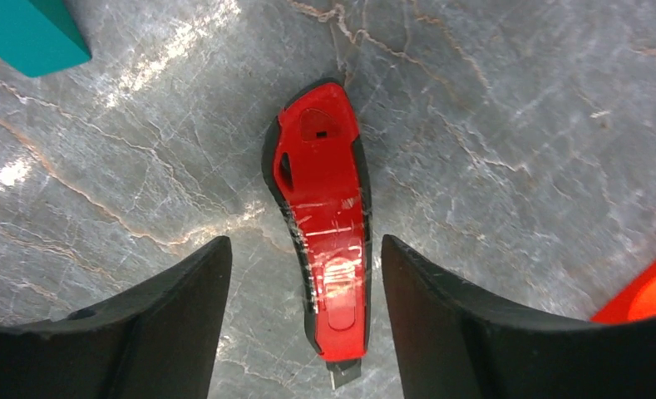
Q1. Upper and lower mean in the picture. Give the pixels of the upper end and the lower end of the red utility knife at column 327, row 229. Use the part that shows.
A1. column 305, row 82 and column 350, row 385

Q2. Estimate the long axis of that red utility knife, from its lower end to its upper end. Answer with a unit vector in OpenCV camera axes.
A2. [-0.12, -0.88, -0.46]

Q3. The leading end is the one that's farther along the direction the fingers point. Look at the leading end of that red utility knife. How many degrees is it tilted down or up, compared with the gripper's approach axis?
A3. Up by 67 deg

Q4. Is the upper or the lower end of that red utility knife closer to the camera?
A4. Upper

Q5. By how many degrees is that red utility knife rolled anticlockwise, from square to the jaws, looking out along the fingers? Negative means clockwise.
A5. 9

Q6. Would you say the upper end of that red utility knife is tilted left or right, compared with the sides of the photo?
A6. Left

